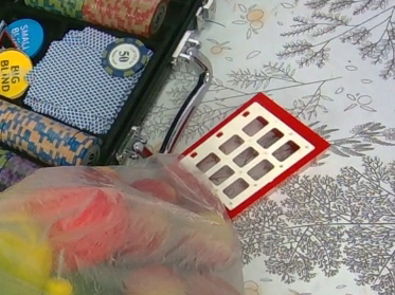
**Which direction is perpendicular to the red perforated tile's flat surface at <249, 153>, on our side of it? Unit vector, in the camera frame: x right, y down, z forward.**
[0.02, -0.36, -0.93]

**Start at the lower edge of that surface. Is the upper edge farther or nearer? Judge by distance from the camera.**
Farther

